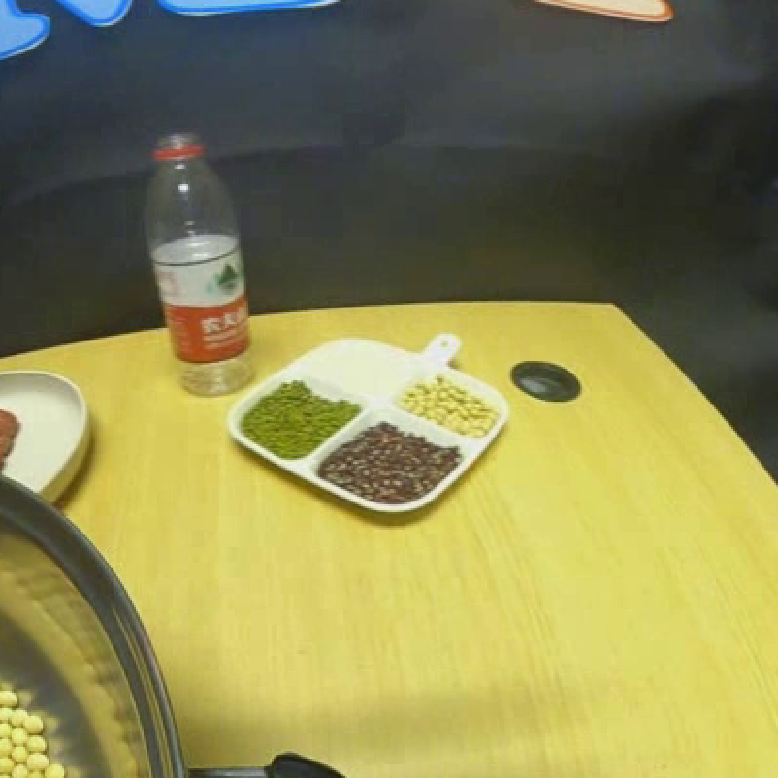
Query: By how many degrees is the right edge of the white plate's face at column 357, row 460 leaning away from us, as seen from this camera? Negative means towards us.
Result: -2
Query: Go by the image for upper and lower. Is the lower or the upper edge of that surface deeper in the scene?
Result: upper
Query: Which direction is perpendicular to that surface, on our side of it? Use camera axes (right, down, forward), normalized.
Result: x=0.00, y=-0.81, z=-0.59
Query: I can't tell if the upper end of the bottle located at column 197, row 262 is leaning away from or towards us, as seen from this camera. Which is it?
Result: towards
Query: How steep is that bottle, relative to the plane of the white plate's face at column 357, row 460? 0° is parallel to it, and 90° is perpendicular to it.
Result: 78°
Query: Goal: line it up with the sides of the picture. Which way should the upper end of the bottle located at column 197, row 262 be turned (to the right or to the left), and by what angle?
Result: turn it 10° right
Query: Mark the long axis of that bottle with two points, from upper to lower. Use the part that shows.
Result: column 175, row 134 and column 219, row 394
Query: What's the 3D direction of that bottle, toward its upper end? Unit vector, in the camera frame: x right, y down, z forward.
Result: x=0.02, y=-0.91, z=-0.42
